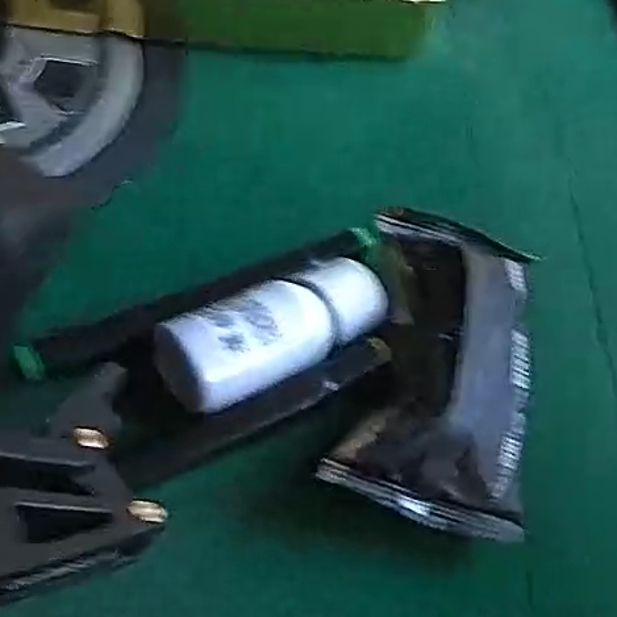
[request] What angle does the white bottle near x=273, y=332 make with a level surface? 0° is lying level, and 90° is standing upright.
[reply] 3°
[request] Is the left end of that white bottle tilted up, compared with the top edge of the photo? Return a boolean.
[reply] false
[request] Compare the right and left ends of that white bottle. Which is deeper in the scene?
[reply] right
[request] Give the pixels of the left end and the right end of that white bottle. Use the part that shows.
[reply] x=163, y=380 and x=379, y=278
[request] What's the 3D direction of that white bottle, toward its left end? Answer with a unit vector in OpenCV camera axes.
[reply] x=-0.76, y=0.40, z=-0.51
